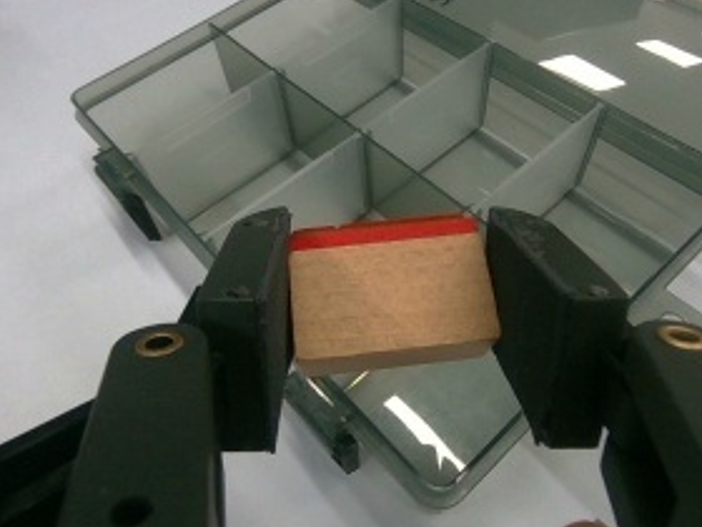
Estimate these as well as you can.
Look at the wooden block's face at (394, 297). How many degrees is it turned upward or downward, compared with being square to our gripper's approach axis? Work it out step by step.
Normal (right, down, forward): x=0.00, y=-0.34, z=-0.94
Fingers: x=-0.01, y=-0.30, z=0.95
Result: 38° upward
